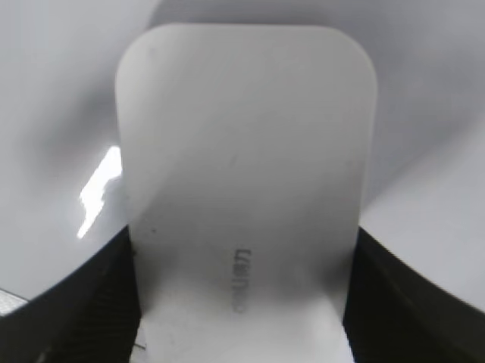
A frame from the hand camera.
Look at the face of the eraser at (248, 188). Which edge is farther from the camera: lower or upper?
Lower.

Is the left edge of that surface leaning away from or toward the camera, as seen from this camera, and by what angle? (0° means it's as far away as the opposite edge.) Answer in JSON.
{"direction": "away", "degrees": 1}

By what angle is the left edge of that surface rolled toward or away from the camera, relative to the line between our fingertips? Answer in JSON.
{"direction": "away", "degrees": 3}

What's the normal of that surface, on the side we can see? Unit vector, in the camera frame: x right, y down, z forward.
(-0.04, 0.39, -0.92)

